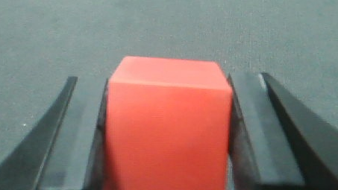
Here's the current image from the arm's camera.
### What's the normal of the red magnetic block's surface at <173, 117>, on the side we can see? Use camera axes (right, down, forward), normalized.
x=-0.02, y=0.30, z=-0.95

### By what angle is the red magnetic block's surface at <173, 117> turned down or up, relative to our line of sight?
down by 20°

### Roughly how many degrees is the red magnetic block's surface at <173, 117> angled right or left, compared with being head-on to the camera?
0°

